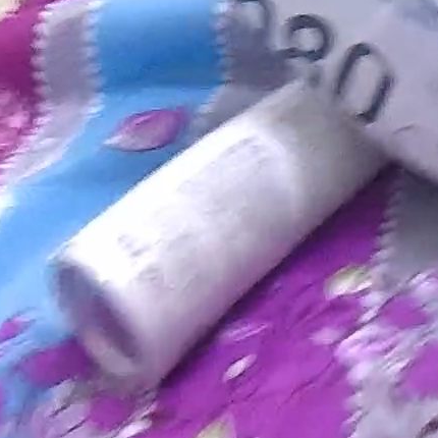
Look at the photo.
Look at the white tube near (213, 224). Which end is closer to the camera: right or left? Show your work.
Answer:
Ends: right (355, 112); left (84, 348)
Axis, left to right (right, down, forward): x=0.68, y=-0.53, z=0.50
Result: left
